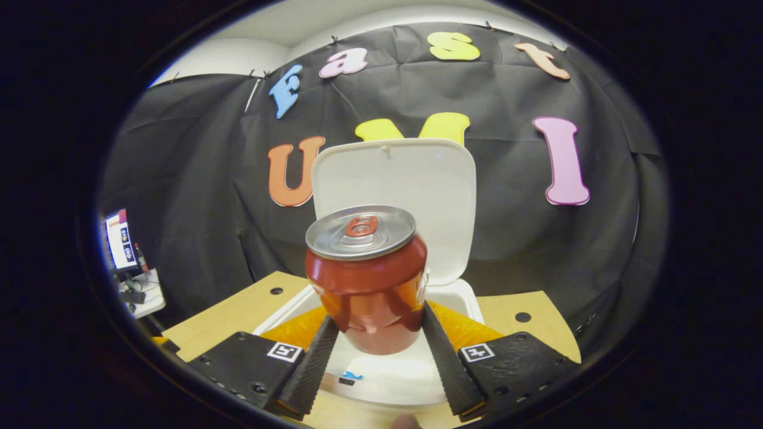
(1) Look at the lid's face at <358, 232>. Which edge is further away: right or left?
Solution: the left edge
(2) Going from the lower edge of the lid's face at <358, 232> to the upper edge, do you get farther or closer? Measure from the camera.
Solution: farther
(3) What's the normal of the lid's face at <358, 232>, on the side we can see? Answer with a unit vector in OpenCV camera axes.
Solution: x=-0.11, y=-0.86, z=-0.51
